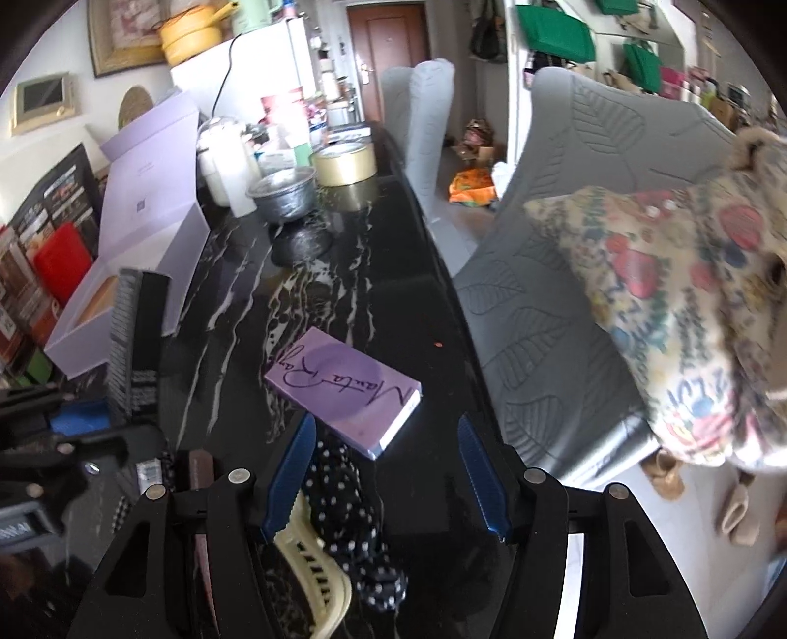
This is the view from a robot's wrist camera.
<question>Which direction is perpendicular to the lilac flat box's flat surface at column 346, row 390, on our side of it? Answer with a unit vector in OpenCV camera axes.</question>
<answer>(-0.10, -0.68, -0.73)</answer>
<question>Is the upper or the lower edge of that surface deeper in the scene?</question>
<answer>Upper</answer>
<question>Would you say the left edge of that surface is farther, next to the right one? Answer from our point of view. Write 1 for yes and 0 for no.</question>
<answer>1</answer>
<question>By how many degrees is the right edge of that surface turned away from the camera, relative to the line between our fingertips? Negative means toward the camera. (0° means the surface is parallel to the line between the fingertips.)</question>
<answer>-7</answer>
